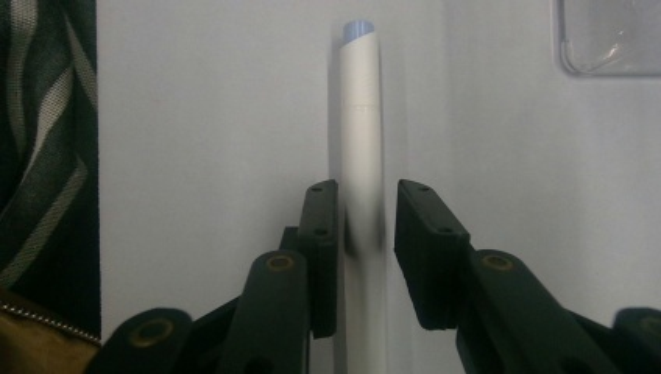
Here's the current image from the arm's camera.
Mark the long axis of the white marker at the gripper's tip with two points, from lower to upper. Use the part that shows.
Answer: <368, 373> and <358, 20>
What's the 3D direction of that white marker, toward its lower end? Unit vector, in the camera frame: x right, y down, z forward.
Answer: x=0.02, y=1.00, z=-0.09
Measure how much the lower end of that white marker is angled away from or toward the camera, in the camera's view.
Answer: toward by 5 deg
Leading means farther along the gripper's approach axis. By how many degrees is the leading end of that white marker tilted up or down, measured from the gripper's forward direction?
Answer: up by 67 deg
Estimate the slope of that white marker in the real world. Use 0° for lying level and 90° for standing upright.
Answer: 4 deg
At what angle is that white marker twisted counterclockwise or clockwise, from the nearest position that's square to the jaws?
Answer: counterclockwise by 1 deg
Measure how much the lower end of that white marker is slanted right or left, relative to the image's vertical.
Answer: right by 2 deg
